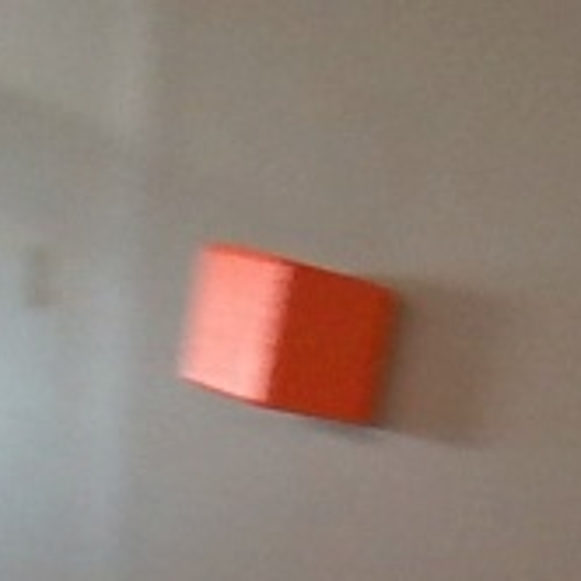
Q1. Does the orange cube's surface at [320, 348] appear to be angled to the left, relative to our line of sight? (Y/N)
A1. N

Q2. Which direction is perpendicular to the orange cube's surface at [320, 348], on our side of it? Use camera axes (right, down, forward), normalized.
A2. [0.53, 0.11, -0.84]

